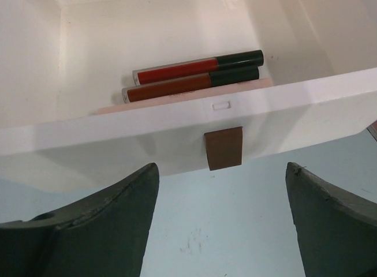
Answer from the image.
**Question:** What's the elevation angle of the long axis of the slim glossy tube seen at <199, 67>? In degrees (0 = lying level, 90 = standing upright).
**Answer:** 3 degrees

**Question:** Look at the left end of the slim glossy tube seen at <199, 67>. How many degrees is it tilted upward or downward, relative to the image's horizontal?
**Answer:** 10 degrees down

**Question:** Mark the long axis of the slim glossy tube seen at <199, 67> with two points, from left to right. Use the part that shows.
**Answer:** <133, 78> and <263, 56>

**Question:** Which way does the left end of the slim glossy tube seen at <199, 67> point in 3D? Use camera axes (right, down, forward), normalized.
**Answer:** (-0.98, 0.18, 0.08)

